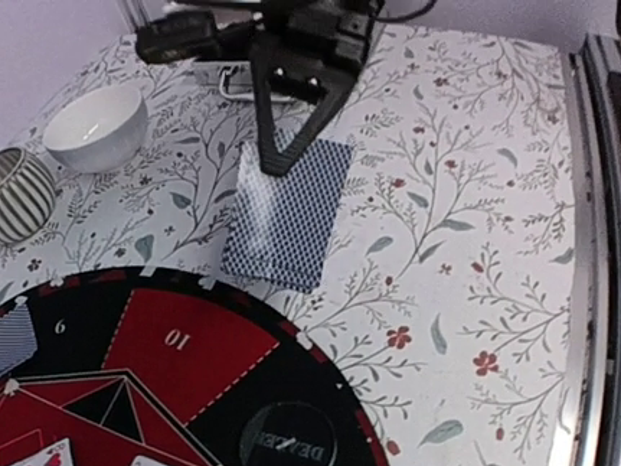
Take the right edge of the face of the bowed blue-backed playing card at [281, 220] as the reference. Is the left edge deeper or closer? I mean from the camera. Deeper
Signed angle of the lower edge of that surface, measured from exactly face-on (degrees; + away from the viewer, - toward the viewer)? -6
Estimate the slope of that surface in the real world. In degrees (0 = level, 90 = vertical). 38°
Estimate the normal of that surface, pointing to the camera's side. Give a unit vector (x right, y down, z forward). [-0.08, -0.08, -0.99]
